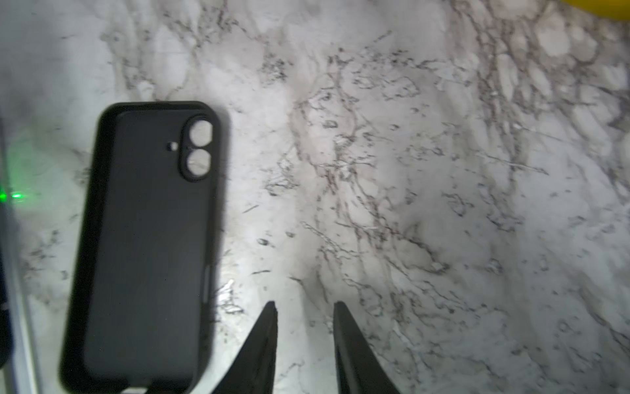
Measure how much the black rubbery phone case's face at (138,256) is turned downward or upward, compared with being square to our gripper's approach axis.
Upward by 35 deg.
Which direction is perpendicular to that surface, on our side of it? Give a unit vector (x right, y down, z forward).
x=0.02, y=-0.12, z=-0.99
